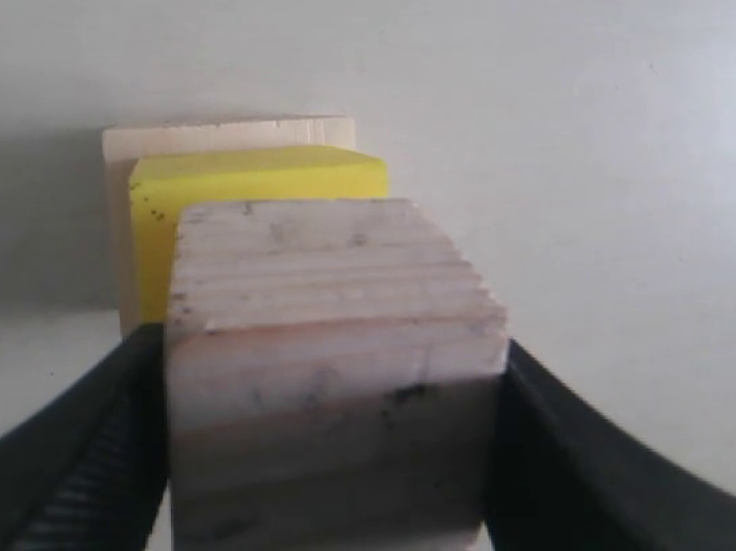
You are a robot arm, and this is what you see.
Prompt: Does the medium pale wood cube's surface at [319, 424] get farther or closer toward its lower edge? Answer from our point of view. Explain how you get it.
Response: Normal (right, down, forward): (0.21, 0.42, -0.88)
Result: Farther.

